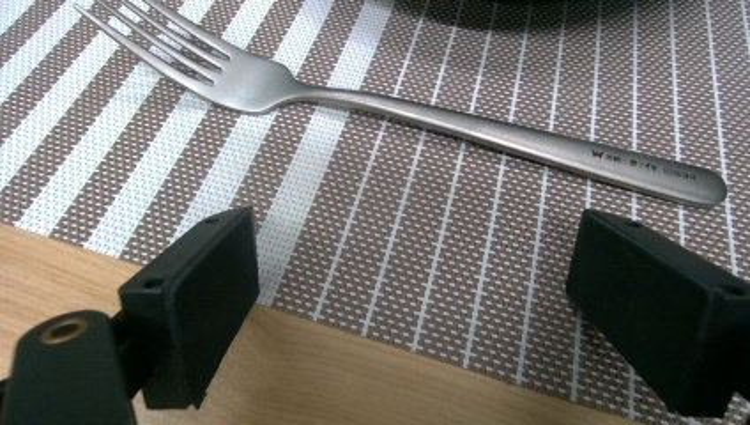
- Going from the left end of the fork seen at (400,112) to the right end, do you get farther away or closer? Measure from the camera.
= Closer.
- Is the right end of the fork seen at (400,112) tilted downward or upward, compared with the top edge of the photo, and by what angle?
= 14° down.
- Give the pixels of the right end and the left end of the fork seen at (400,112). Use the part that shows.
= (726,192) and (76,33)
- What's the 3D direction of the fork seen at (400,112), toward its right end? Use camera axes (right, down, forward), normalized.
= [0.95, 0.27, -0.15]
